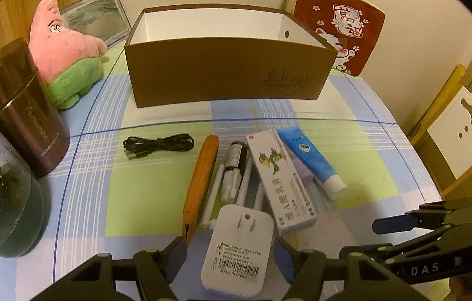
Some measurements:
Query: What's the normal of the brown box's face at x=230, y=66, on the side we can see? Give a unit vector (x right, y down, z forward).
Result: [0.21, 0.79, -0.58]
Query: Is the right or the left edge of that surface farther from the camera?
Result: right
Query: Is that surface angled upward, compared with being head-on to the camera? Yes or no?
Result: no
